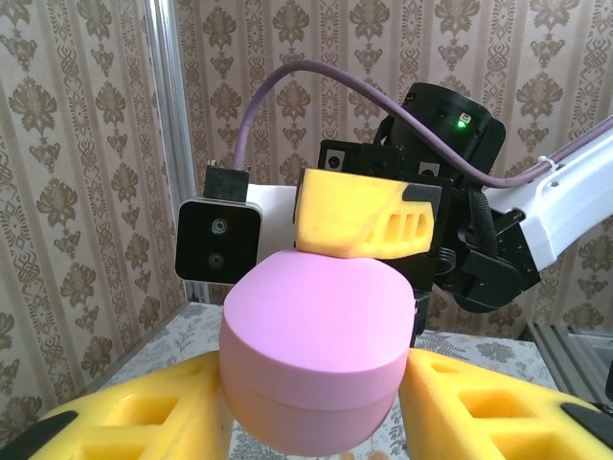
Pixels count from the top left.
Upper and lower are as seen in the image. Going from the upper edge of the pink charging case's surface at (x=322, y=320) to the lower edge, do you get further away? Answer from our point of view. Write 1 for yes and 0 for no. 0
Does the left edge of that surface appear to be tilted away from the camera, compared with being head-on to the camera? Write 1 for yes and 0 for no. 0
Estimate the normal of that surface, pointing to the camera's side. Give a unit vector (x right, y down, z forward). (0.13, -0.91, -0.40)
